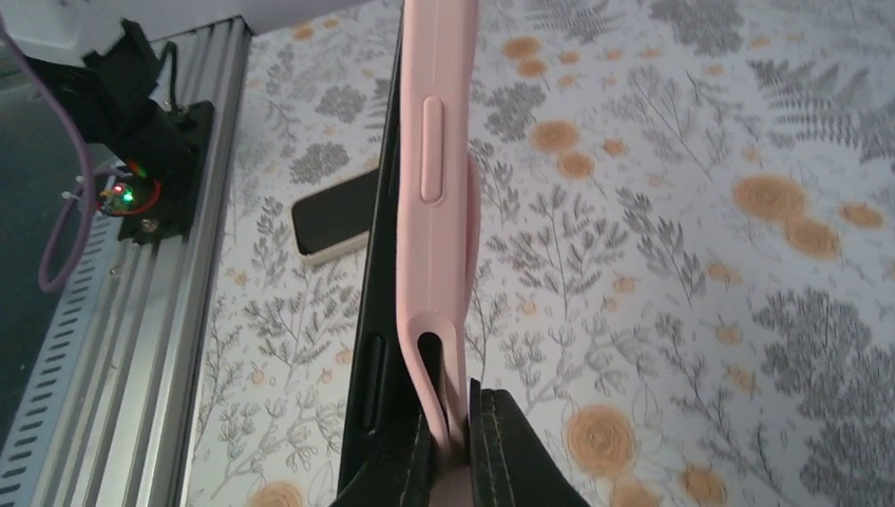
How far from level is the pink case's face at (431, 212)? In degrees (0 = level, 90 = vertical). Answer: 40 deg
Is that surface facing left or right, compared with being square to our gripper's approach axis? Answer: right
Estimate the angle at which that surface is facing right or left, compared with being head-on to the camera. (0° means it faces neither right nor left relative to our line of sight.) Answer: right by 9 deg
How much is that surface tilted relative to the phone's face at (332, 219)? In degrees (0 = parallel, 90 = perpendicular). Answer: 40 deg
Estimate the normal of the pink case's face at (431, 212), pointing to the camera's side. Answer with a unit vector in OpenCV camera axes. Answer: x=0.19, y=-0.01, z=-0.98
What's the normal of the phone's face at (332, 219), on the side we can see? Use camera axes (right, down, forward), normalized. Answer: x=-0.19, y=-0.54, z=-0.82
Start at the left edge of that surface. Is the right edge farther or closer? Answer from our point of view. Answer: closer
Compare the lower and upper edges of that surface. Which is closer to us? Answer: lower
